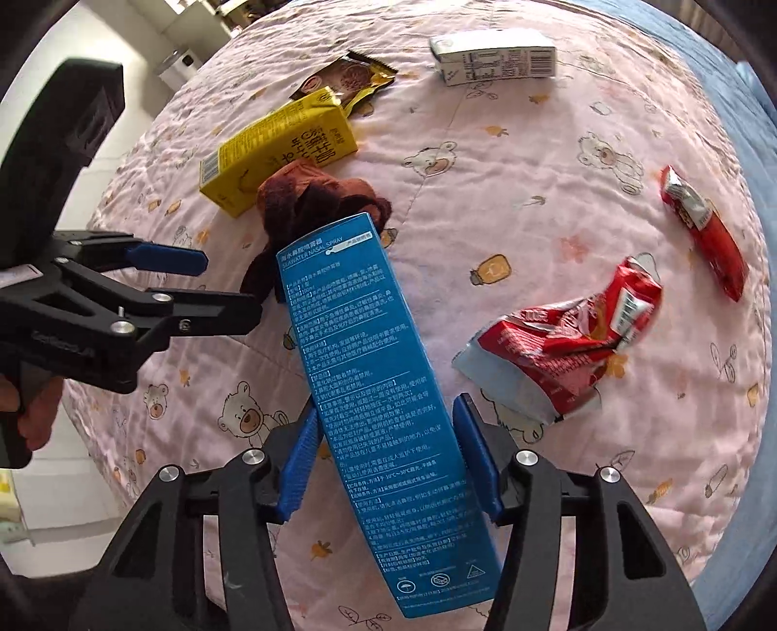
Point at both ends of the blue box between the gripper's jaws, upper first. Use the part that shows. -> (321, 225) and (459, 611)
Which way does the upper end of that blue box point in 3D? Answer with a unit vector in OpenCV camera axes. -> x=-0.33, y=-0.90, z=0.28
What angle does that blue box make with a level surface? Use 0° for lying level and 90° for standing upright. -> 2°.
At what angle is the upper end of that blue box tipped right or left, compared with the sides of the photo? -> 20° left.
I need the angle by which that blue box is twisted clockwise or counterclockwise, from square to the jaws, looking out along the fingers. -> 22° counterclockwise.
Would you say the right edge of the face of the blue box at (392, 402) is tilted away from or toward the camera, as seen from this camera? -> Toward.
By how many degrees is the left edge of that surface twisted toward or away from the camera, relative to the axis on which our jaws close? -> 11° away.
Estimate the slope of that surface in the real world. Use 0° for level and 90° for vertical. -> 5°.
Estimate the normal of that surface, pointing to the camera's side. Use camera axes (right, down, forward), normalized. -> x=-0.17, y=-0.23, z=-0.96
